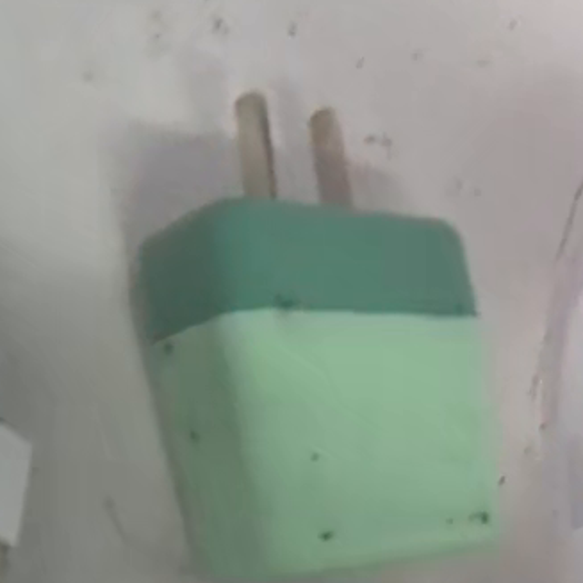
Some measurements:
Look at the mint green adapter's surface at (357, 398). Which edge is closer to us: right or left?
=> left
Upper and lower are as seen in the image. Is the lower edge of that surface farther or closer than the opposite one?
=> closer
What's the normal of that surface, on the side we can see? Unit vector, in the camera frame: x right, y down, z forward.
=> x=0.52, y=-0.23, z=-0.82
